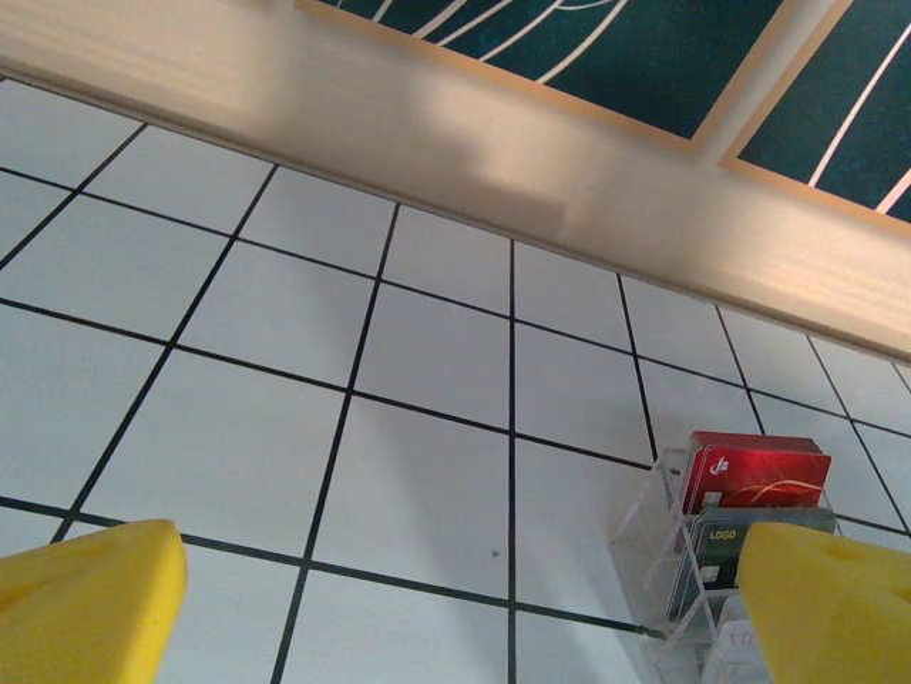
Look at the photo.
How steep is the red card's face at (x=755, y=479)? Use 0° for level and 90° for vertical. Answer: 52 deg
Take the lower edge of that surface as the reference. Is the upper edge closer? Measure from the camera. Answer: yes
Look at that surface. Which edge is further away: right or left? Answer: the right edge
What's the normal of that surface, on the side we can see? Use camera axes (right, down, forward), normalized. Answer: [0.30, 0.19, -0.93]
